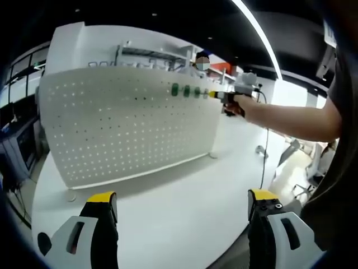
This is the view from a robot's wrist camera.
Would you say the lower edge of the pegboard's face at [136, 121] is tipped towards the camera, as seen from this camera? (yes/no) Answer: no
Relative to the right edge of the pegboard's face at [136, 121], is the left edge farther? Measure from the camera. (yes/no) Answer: no
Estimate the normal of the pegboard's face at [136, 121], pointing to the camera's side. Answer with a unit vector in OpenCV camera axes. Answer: x=0.58, y=0.38, z=-0.72
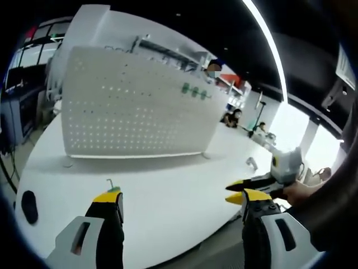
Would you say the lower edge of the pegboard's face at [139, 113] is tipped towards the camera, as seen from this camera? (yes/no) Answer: no
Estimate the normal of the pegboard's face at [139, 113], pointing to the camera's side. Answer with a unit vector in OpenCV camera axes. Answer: x=0.51, y=0.48, z=-0.71
